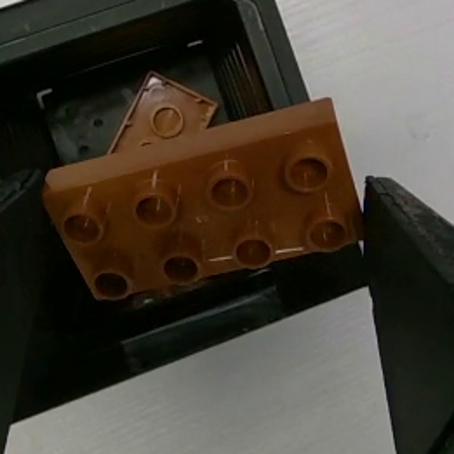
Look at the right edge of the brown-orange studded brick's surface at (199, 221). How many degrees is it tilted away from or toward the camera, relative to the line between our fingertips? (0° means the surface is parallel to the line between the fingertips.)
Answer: 0 degrees
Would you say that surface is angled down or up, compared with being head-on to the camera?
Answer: Down
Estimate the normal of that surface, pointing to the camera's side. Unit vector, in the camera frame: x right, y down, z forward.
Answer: (-0.01, 0.51, -0.86)
